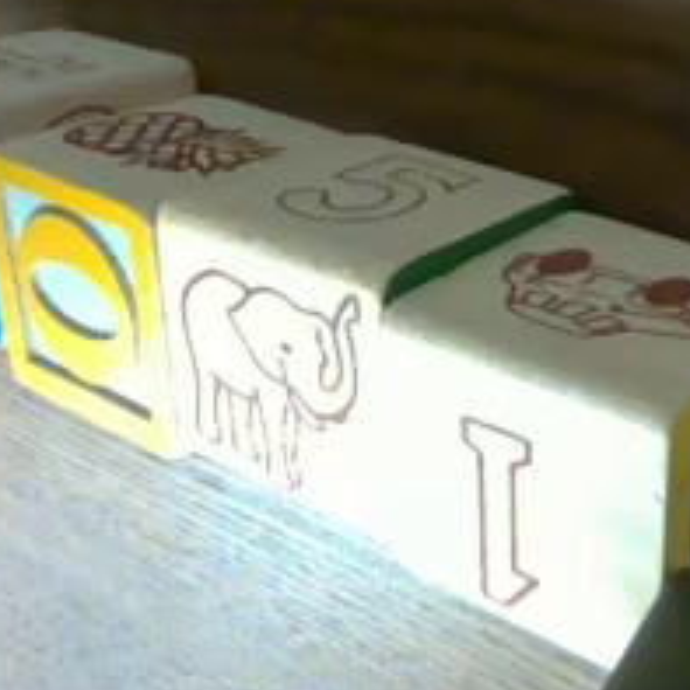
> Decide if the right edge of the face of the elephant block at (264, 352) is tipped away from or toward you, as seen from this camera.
Toward me
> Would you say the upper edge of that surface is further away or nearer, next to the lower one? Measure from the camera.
Nearer
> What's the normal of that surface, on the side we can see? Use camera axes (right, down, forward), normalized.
(-0.70, 0.37, -0.61)
